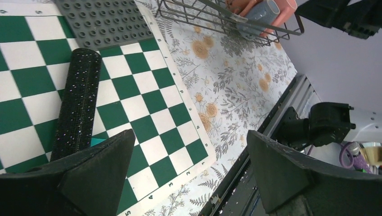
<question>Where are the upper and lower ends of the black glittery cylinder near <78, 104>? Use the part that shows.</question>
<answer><87, 49> and <68, 161></answer>
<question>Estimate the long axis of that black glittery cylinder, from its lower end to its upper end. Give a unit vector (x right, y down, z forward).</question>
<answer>x=-0.03, y=-0.94, z=0.33</answer>
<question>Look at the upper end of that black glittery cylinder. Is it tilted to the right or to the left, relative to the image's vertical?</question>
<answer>to the right</answer>
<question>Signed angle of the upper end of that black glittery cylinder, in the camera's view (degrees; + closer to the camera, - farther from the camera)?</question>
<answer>-20</answer>
